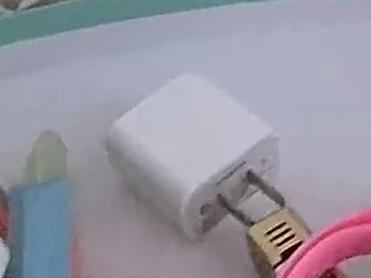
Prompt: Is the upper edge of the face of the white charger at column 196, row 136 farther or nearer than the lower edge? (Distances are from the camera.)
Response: farther

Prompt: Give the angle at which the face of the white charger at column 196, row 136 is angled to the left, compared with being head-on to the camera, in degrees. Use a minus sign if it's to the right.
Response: 12

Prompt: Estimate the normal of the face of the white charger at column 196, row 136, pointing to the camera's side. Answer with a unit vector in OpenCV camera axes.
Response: [-0.17, -0.63, -0.75]

